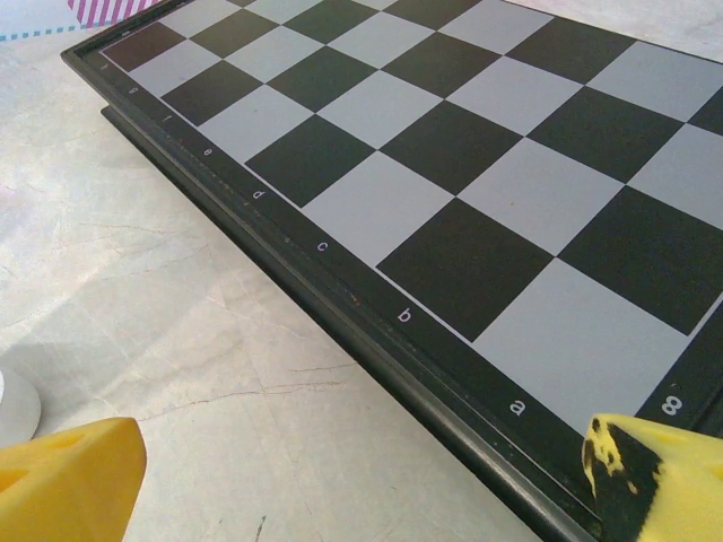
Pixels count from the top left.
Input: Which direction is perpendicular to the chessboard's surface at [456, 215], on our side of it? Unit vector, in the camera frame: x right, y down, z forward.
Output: (-0.14, -0.56, -0.82)
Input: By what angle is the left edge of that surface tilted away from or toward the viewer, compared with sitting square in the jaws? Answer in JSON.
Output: {"direction": "away", "degrees": 8}
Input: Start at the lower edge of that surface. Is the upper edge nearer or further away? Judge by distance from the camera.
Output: further away
